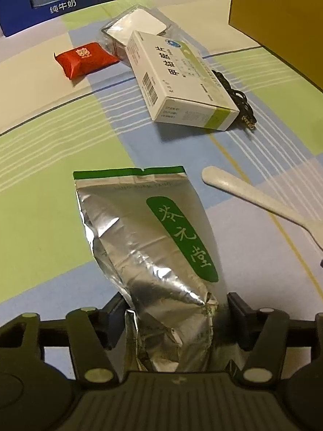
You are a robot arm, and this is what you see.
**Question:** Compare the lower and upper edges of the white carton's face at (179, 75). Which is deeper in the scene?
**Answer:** Upper.

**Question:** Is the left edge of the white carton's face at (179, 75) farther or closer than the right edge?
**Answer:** Closer.

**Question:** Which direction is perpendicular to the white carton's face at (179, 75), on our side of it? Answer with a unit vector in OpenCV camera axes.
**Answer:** x=0.38, y=-0.49, z=-0.79

